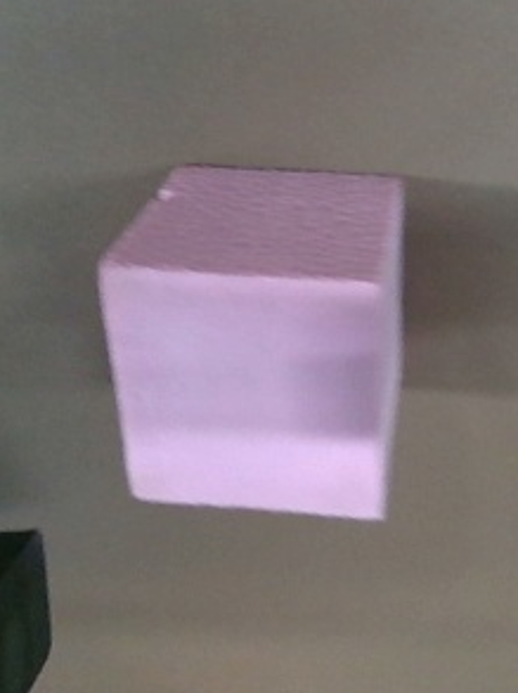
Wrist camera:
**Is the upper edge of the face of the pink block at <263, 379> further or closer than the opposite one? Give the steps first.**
Normal (right, down, forward): x=-0.22, y=0.52, z=-0.82
Result: Closer.

